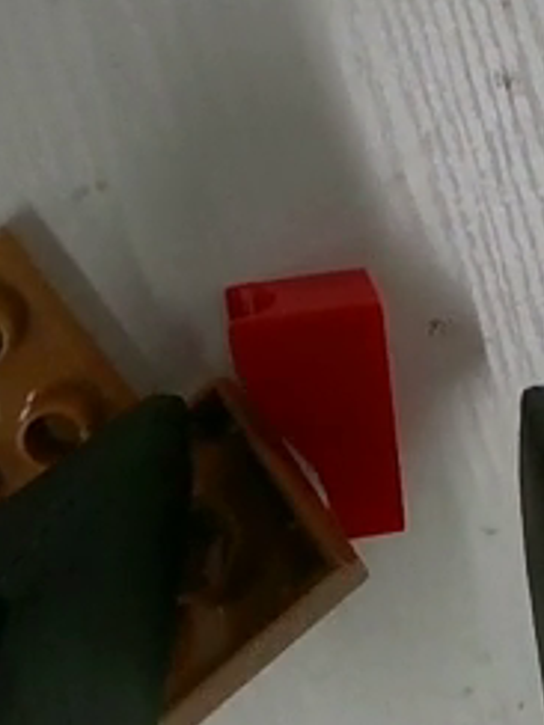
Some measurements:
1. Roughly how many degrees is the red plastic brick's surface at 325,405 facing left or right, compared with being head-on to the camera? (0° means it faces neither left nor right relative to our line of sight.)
Right by 5 degrees.
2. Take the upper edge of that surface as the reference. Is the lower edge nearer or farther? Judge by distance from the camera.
Farther.
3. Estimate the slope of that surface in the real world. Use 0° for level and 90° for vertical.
2 degrees.
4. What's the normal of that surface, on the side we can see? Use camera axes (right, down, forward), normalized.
[0.04, 0.37, -0.93]
